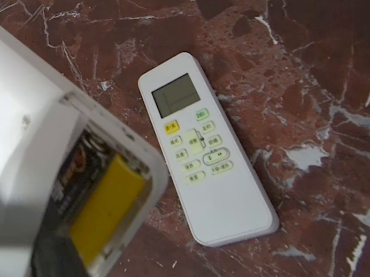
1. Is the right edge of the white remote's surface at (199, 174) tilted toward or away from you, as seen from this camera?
Toward me
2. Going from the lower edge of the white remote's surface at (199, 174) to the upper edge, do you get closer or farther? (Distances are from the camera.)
Farther
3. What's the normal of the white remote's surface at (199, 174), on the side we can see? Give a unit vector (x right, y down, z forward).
x=-0.45, y=-0.20, z=-0.87
